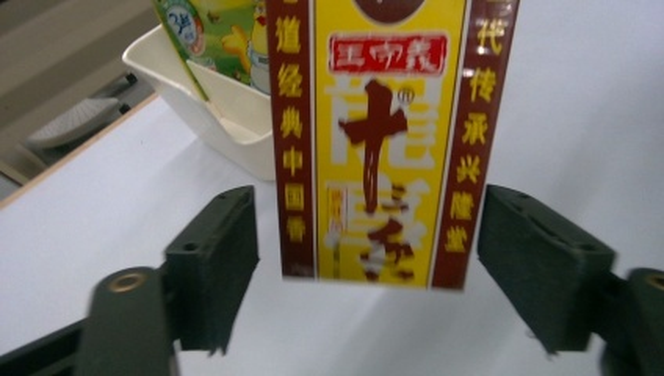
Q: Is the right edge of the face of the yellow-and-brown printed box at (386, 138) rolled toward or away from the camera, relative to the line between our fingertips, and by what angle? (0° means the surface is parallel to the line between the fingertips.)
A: Toward by 6 degrees
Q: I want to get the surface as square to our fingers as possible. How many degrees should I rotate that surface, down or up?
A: Turn it down by 2 degrees
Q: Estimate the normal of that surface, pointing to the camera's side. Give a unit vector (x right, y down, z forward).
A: x=-0.10, y=0.26, z=-0.96
